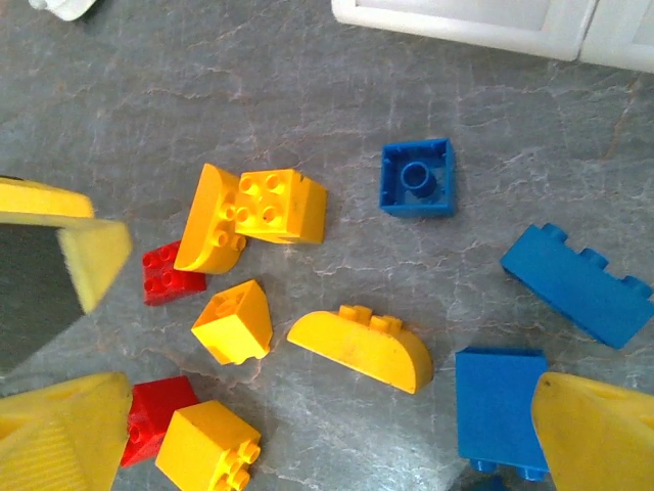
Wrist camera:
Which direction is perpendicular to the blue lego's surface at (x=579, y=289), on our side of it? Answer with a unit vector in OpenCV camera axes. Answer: x=-0.45, y=-0.16, z=-0.88
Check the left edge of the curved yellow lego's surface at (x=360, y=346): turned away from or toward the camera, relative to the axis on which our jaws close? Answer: away from the camera
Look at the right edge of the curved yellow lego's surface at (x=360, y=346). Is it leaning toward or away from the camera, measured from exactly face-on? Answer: toward the camera
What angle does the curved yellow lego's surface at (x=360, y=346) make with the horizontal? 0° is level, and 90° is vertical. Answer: 1 degree
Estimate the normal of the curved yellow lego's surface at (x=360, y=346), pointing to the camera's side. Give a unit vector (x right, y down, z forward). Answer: x=-0.45, y=-0.14, z=-0.88
